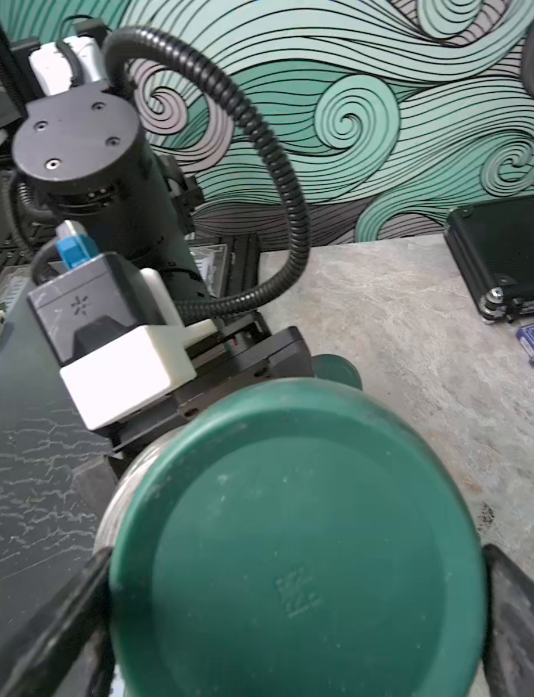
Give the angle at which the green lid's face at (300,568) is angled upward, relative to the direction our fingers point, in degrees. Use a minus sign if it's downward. 26
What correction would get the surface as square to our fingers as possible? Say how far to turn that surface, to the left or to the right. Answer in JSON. {"turn": "right", "degrees": 2}
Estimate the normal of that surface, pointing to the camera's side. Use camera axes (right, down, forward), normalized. [-0.09, 0.01, -1.00]
